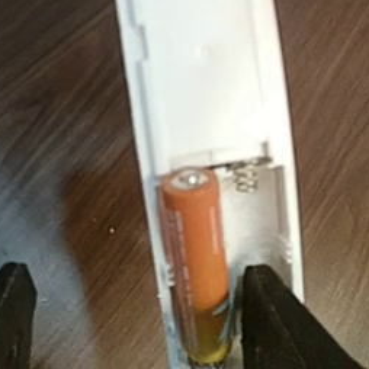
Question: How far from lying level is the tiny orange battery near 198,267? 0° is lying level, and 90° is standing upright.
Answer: 39°.

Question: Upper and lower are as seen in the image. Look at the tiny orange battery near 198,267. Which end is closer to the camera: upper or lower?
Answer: Upper.

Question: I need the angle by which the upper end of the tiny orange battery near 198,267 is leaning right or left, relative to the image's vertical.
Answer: 6° left.

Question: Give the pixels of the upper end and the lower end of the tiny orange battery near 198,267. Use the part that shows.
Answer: 187,168 and 208,367

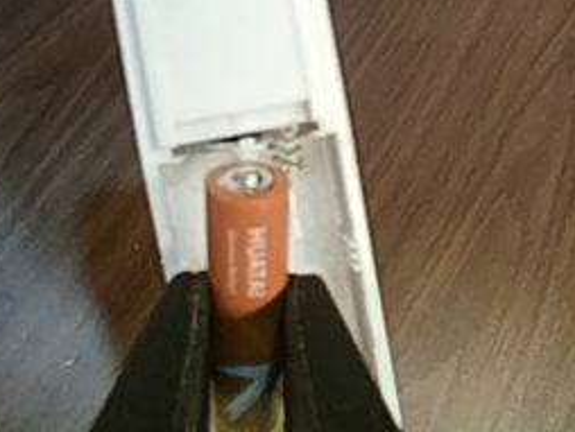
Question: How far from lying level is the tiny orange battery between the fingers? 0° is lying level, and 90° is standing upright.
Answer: 43°.

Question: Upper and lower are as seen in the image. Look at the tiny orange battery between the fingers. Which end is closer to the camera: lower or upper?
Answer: Upper.

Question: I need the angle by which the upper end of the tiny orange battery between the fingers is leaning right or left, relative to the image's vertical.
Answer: 1° right.

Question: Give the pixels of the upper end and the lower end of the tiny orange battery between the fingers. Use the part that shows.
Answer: 249,163 and 245,422

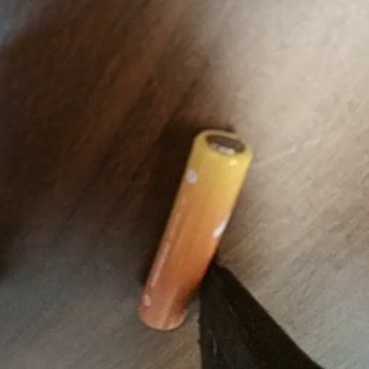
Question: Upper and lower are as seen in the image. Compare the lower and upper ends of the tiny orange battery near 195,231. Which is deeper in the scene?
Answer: Lower.

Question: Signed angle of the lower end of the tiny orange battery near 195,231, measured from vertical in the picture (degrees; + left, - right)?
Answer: 21

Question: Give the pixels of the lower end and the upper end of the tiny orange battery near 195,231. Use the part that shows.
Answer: 155,329 and 230,132

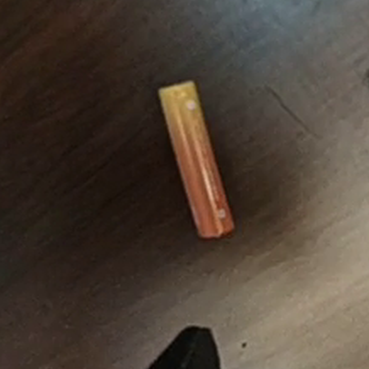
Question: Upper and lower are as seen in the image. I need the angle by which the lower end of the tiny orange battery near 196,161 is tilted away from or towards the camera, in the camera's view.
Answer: 7° away.

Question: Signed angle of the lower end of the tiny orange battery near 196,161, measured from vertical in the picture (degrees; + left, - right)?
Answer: -16

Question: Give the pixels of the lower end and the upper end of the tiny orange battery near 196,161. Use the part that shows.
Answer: 219,237 and 175,85

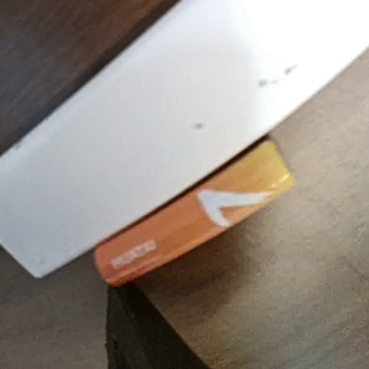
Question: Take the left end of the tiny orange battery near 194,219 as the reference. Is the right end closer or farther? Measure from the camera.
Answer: Closer.

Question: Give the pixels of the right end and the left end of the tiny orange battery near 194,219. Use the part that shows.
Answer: 284,159 and 100,272

